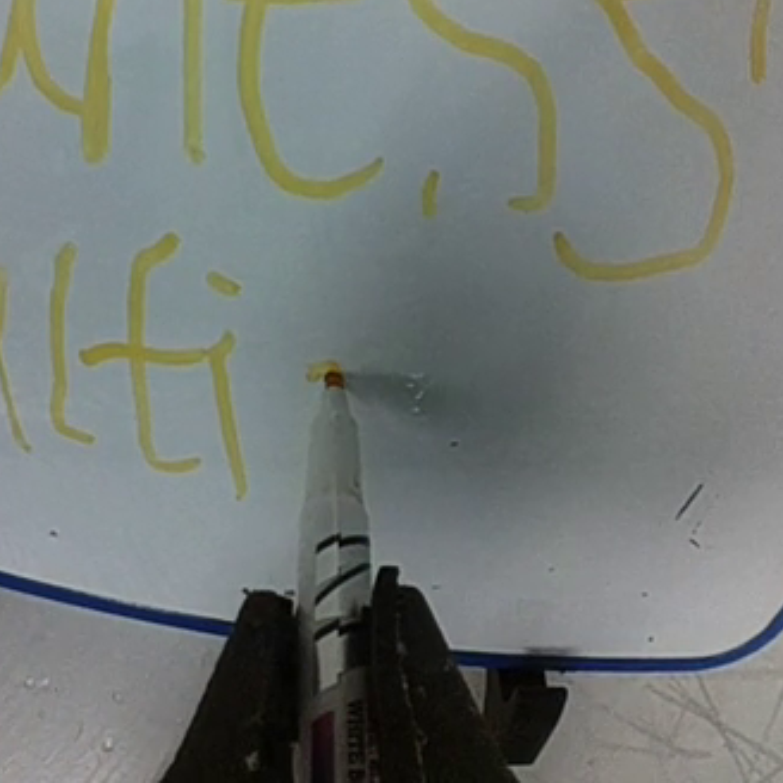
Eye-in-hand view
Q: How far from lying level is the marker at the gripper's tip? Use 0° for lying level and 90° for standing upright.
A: 43°
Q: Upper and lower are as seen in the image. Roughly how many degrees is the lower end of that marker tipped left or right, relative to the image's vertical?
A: left by 1°
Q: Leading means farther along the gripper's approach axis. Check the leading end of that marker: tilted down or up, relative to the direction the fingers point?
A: down
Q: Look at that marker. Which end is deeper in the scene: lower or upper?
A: the upper end
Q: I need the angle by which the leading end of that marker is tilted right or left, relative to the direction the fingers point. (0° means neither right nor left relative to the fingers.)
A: right by 1°
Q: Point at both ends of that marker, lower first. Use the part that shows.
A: (331, 782) and (336, 368)
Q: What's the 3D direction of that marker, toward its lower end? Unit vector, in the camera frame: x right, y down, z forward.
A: [0.06, 0.47, -0.88]
